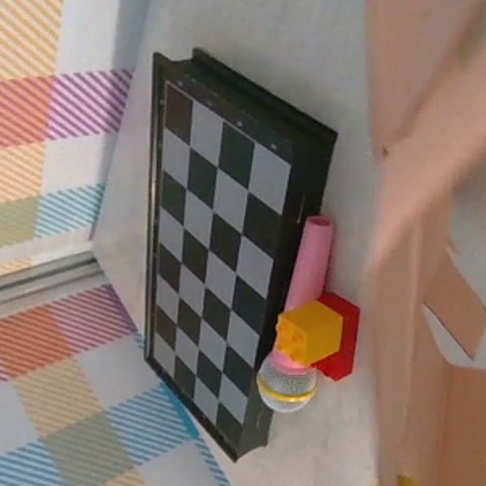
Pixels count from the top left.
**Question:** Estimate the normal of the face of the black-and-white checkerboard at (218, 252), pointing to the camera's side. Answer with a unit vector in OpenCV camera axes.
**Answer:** x=-0.79, y=0.26, z=-0.56

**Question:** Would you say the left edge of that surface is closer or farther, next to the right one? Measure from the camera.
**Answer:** Farther.

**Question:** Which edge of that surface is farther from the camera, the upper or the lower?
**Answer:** The lower edge.

